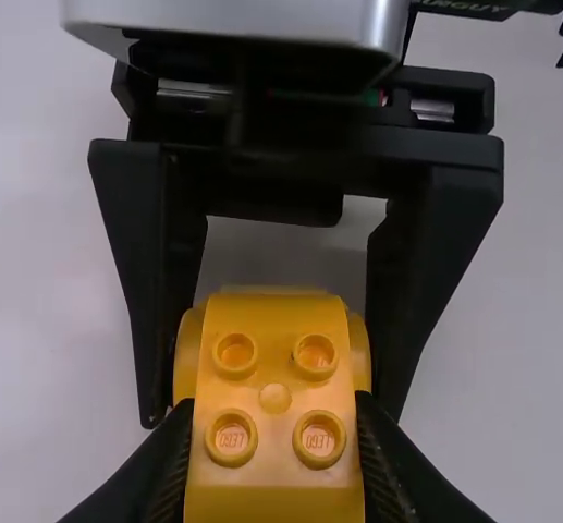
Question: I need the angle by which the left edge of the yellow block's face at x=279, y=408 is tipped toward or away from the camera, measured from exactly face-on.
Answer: Toward by 3 degrees

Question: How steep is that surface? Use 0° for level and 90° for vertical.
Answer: 3 degrees

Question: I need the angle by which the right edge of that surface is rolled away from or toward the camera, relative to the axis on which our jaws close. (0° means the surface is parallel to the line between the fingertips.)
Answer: Away by 2 degrees

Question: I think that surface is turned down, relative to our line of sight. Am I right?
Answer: No

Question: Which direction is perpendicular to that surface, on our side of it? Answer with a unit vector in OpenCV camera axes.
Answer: (0.05, -0.53, -0.84)

